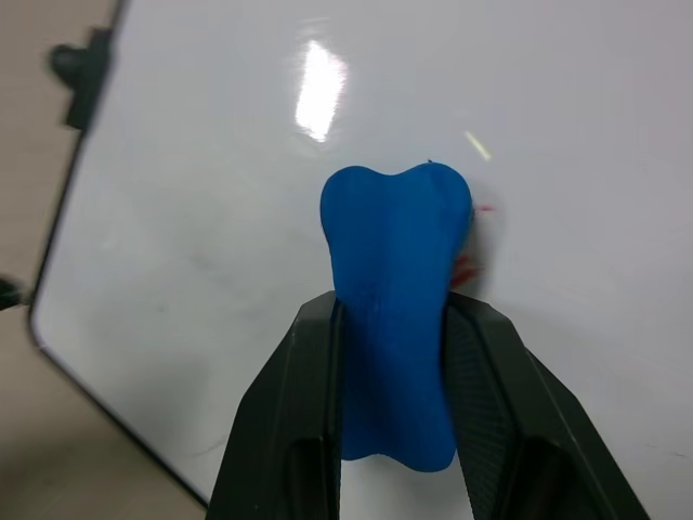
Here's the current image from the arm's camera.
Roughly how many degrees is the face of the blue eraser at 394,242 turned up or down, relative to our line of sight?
5° up.
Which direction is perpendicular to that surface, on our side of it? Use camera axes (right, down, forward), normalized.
(-0.18, -0.04, -0.98)
